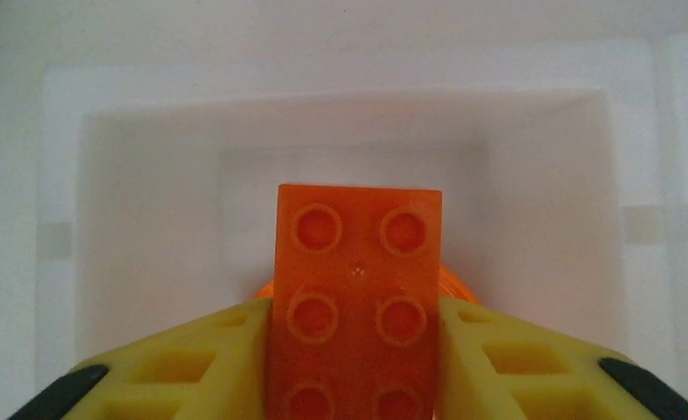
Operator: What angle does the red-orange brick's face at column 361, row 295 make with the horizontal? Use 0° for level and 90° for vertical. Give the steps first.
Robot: Normal (right, down, forward): [0.00, 0.06, -1.00]
Up: [-0.06, 0.04, -1.00]
Result: 4 degrees.
